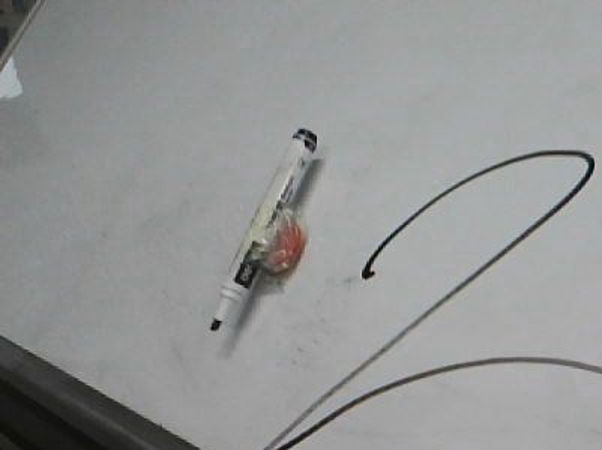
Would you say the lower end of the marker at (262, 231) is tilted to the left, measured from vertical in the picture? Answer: yes
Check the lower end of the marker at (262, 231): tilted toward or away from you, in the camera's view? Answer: toward me
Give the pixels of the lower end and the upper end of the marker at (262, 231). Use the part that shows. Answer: (214, 330) and (309, 131)
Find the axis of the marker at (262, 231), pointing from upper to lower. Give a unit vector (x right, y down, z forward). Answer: [-0.42, 0.88, -0.24]
